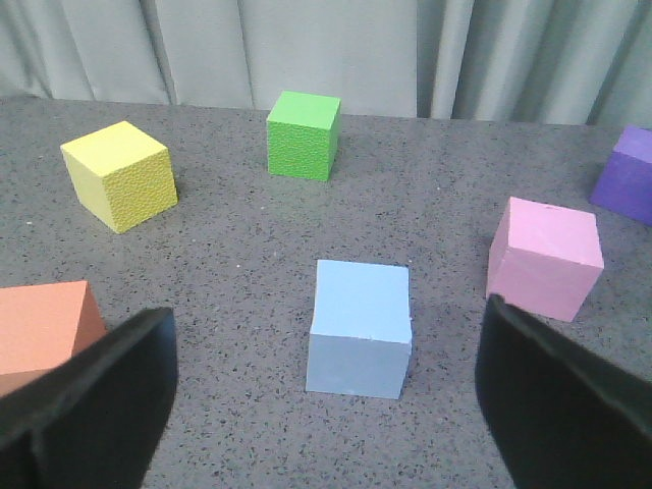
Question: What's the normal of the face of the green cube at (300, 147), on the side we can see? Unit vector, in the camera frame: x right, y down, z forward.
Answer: [-0.17, 0.69, -0.71]

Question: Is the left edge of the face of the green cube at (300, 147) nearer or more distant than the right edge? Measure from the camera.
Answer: more distant

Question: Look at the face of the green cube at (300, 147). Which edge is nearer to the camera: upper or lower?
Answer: the upper edge

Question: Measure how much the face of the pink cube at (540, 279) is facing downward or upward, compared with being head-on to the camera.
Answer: 44 degrees downward

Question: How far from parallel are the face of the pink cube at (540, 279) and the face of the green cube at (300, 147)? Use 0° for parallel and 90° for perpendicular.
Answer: 8 degrees

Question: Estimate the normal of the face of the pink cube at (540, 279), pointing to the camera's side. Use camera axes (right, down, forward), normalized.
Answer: [-0.31, 0.65, -0.69]

